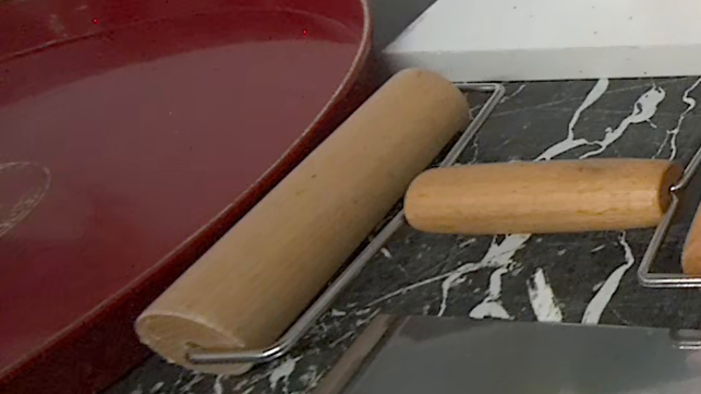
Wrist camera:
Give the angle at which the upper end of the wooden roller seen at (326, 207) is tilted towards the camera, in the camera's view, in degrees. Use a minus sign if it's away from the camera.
-32

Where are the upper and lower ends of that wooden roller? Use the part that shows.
(447, 80) and (177, 364)

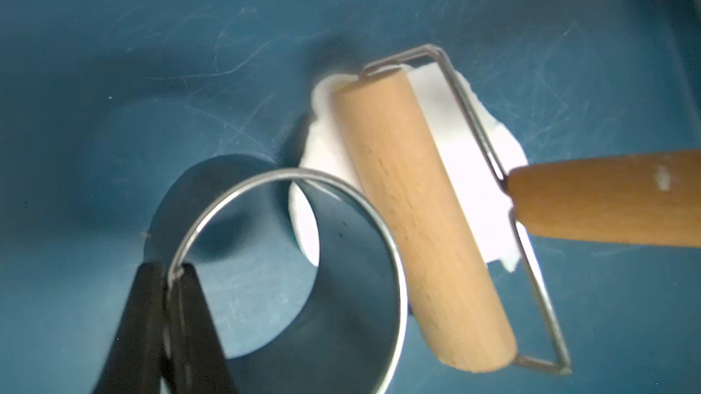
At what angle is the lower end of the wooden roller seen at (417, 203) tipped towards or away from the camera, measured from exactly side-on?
19 deg away from the camera

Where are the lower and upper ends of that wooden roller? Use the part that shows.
(482, 372) and (368, 77)

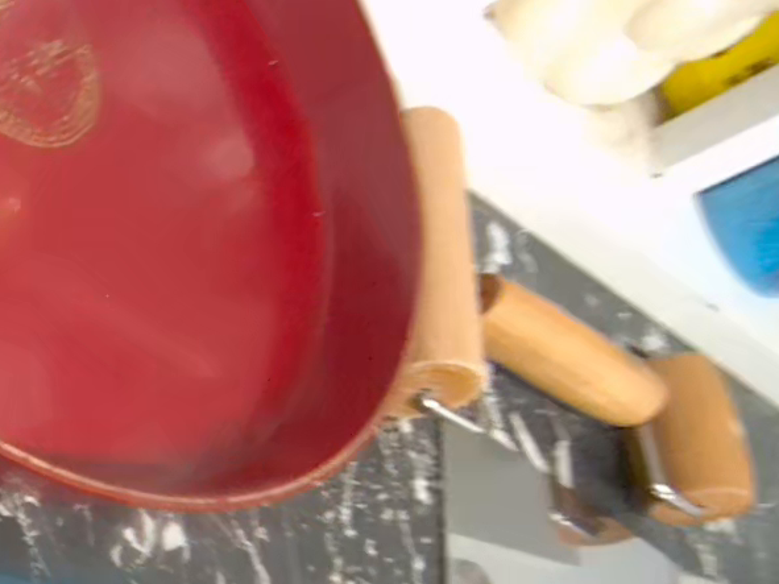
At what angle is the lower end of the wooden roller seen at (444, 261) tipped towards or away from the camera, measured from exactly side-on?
44 deg towards the camera

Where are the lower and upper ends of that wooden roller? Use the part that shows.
(448, 414) and (439, 101)

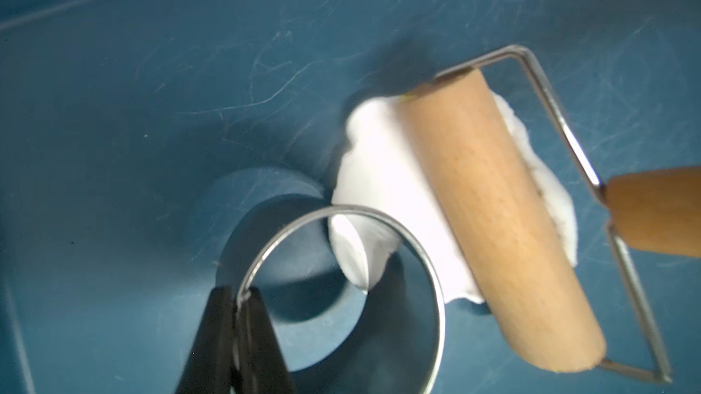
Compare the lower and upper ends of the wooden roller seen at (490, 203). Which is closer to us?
the upper end

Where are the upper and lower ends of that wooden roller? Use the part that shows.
(432, 80) and (571, 372)

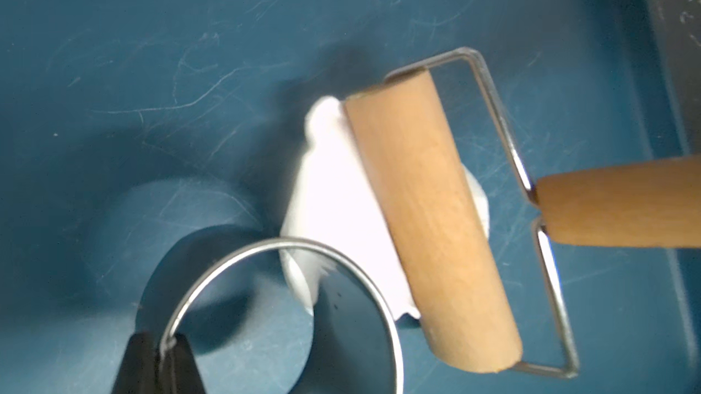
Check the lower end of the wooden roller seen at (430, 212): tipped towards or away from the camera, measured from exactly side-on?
away from the camera

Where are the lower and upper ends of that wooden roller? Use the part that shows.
(483, 372) and (387, 82)

